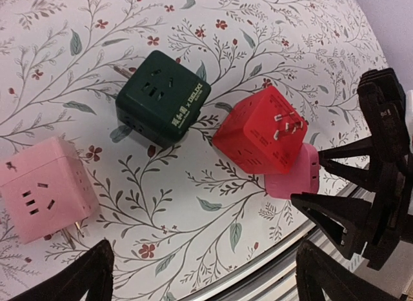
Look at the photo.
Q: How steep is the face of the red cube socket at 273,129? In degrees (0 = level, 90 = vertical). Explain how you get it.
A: Normal (right, down, forward): (0.41, -0.09, -0.91)
Up: (0.36, -0.10, -0.93)
Result: 3°
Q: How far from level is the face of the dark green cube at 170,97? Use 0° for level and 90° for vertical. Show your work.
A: Normal (right, down, forward): (0.34, -0.10, -0.93)
Up: (0.36, -0.10, -0.93)
Result: 1°
